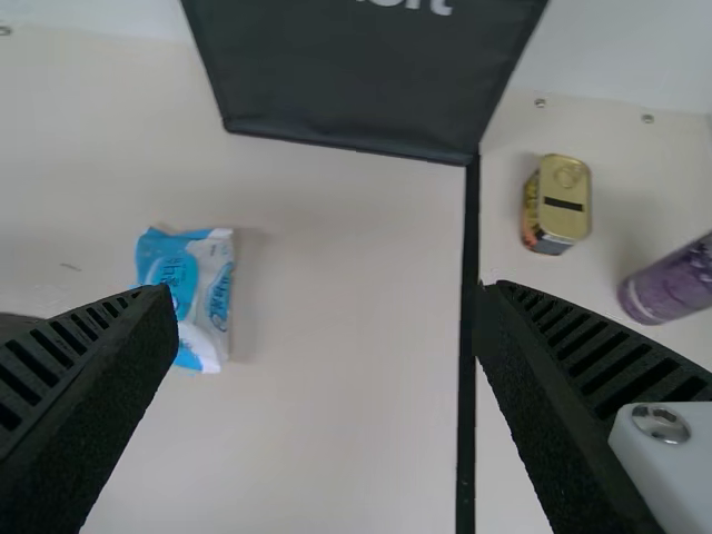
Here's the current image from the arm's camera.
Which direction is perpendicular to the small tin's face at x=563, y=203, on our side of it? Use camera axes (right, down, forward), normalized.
(0.02, -0.39, -0.92)
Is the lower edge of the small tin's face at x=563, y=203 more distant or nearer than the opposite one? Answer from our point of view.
nearer
